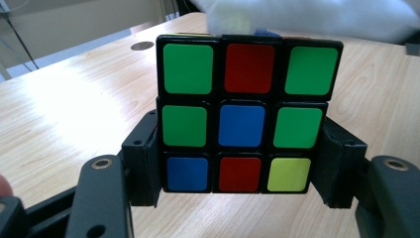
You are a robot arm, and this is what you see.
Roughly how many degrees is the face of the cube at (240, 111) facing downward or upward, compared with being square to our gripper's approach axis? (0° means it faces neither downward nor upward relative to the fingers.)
1° down
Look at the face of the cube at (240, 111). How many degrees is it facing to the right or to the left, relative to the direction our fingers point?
2° left
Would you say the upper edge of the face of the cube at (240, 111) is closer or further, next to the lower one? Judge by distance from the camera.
closer
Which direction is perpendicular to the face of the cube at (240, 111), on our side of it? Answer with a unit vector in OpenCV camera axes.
[-0.03, 0.31, -0.95]
